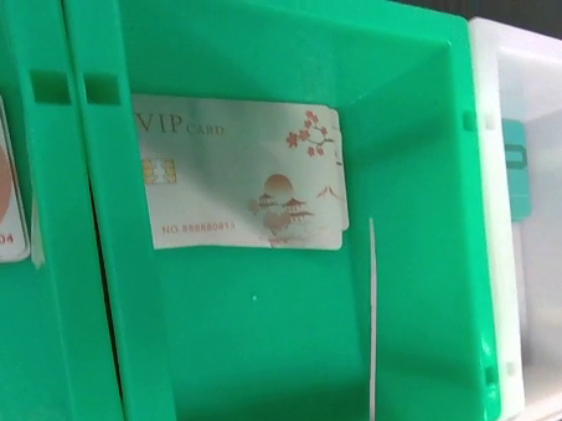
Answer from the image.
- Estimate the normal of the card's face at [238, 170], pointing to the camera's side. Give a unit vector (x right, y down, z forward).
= x=0.37, y=-0.09, z=-0.92
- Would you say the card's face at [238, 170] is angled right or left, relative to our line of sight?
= Right.
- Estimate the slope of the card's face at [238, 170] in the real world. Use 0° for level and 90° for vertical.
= 3 degrees.
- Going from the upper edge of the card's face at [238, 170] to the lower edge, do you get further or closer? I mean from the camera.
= Closer.
